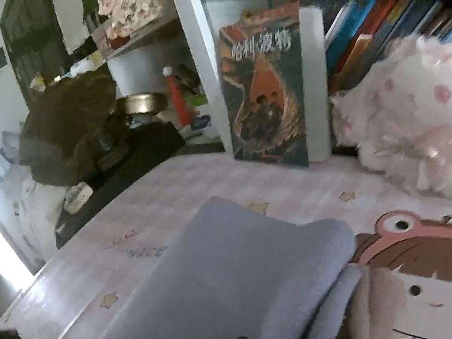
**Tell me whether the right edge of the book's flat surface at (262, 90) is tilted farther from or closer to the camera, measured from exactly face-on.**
Closer to the camera.

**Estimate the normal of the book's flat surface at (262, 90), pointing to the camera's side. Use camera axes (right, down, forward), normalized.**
[-0.80, 0.26, -0.54]

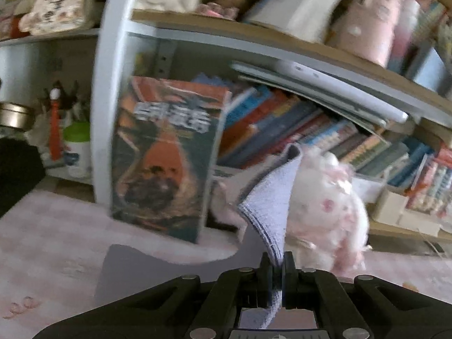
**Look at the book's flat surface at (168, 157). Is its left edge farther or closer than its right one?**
Farther.

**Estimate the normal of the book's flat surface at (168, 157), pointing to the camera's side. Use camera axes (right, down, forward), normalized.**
[-0.23, 0.12, -0.97]

